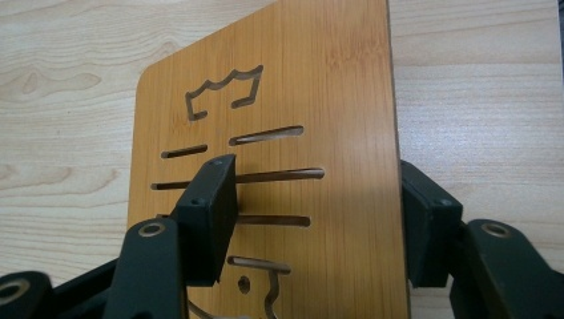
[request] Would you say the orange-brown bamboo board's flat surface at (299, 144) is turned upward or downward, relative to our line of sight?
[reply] up
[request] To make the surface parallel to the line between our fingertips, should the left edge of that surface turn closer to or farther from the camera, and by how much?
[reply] turn it 29 deg closer to the camera
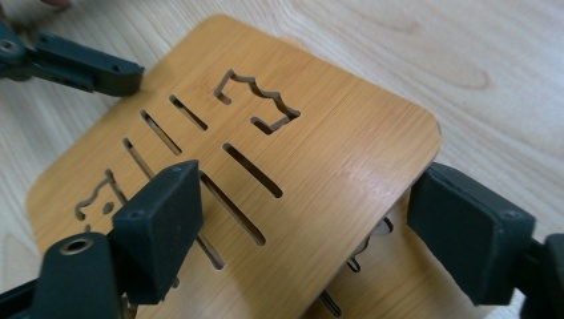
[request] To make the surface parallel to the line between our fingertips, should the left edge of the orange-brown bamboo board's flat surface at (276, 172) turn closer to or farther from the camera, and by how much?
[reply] turn it 17 deg closer to the camera
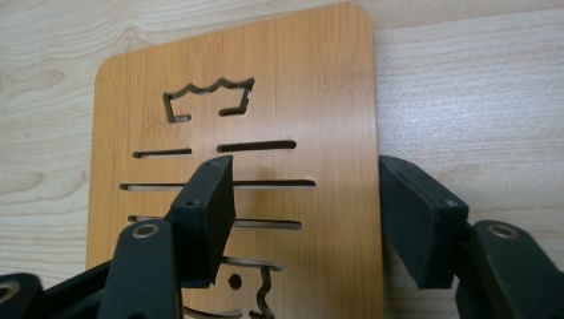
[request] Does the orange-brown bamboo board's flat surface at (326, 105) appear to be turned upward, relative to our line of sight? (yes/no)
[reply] yes
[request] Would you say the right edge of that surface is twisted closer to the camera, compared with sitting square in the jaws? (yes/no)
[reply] yes
